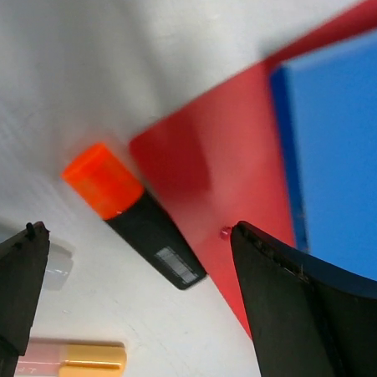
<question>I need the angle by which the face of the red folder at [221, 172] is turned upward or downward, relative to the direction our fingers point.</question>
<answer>24° up</answer>
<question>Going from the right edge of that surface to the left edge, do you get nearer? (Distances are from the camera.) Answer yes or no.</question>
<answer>yes</answer>
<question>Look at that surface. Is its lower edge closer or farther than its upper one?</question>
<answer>farther</answer>
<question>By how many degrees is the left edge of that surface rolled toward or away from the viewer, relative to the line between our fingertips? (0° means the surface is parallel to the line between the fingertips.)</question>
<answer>5° toward</answer>
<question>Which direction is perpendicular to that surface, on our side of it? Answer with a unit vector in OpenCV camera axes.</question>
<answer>(0.22, 0.43, -0.87)</answer>
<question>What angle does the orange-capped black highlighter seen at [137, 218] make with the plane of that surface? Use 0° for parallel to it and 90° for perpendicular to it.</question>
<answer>3°</answer>
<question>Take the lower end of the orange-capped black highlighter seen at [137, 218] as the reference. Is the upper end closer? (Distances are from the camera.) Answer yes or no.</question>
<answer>yes</answer>
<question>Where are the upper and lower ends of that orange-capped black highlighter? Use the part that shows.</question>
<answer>[79, 154] and [197, 285]</answer>
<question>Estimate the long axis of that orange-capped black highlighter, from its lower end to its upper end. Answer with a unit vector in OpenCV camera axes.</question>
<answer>(-0.50, -0.68, -0.53)</answer>
